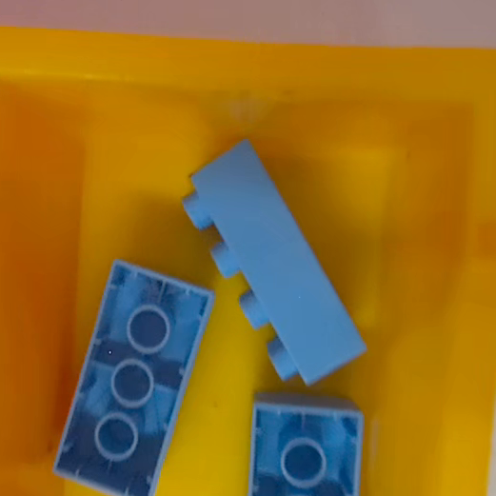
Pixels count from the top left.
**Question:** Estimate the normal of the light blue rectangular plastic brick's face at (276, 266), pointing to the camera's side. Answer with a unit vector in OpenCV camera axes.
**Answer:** [-0.02, 0.01, -1.00]

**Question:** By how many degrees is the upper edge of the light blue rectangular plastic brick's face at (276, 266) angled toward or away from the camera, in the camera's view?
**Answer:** toward the camera by 2°

